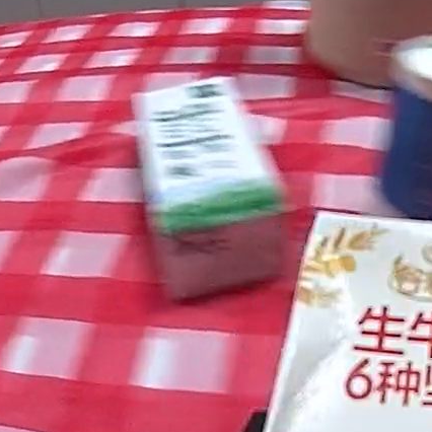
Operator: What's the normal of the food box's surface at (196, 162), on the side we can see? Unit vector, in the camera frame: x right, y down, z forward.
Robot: (-0.10, -0.79, -0.60)
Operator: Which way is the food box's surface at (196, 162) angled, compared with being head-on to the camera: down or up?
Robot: Up
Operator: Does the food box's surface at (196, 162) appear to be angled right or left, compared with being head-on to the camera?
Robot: Left
